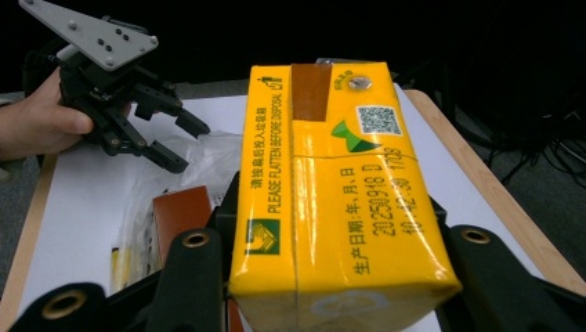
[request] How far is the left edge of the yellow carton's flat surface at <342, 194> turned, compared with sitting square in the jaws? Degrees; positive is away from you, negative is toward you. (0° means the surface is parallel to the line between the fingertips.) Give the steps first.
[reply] Normal (right, down, forward): x=-0.05, y=-0.57, z=-0.82
Line between the fingertips: x=1.00, y=0.01, z=0.01
Result: 3
